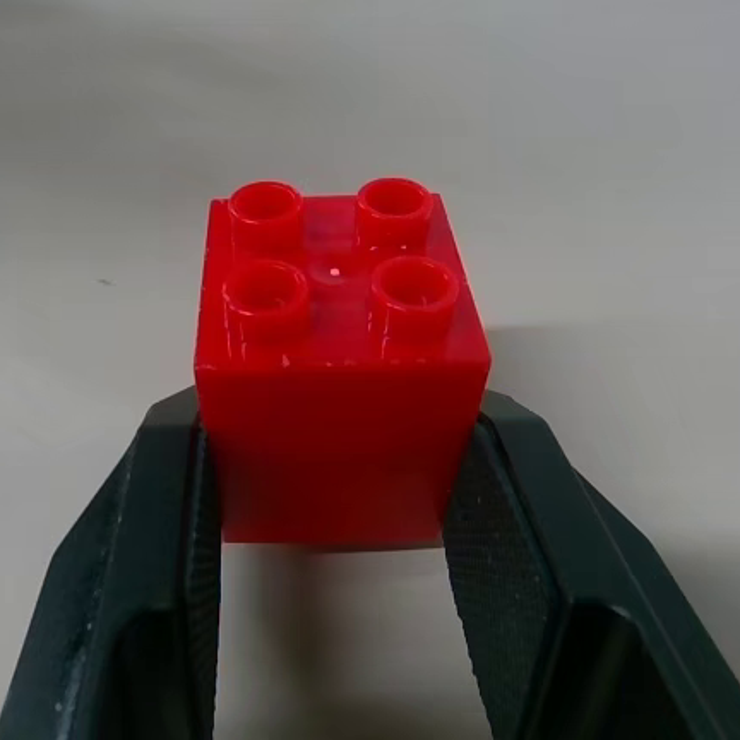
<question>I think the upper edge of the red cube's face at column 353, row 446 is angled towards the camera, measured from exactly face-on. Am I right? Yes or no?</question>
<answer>Yes</answer>
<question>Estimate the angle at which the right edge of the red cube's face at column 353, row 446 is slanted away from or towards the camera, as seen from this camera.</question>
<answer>5 degrees away</answer>
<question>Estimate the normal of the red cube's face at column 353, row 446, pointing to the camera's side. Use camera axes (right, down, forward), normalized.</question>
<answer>[0.09, 0.67, -0.74]</answer>
